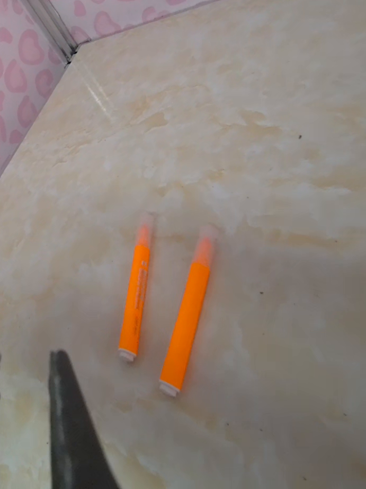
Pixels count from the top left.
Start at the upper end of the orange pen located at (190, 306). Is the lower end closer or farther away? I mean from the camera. closer
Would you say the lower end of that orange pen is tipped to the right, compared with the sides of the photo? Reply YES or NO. NO
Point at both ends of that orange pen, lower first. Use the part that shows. (168, 394) and (211, 225)
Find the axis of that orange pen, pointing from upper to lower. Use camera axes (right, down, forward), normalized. (-0.27, 0.86, -0.42)
